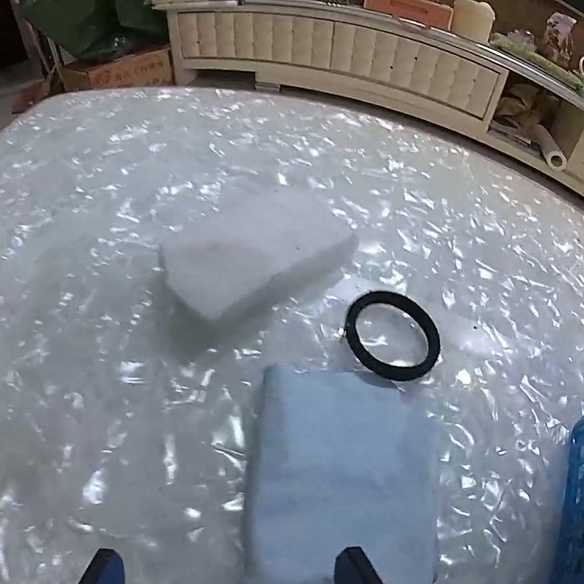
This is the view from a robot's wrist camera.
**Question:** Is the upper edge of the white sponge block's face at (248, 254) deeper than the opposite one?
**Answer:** Yes

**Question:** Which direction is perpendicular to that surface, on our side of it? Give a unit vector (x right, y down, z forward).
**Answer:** x=0.08, y=-0.64, z=-0.76

